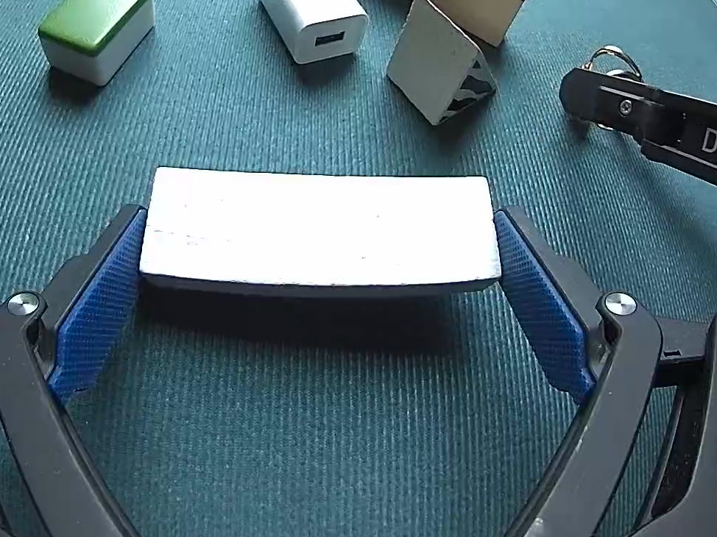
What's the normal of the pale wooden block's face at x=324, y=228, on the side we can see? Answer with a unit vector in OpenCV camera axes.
[0.12, -0.26, -0.96]
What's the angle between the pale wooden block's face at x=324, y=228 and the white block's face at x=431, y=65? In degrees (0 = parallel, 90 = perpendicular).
82°
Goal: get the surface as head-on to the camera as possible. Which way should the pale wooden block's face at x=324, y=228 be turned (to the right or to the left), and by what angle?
Turn it to the left by 3°
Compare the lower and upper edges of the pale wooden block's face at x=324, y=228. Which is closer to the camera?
The lower edge
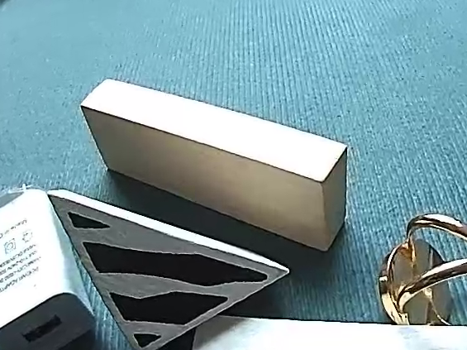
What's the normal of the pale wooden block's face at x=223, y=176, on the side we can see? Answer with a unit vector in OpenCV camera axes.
[-0.54, 0.64, -0.54]
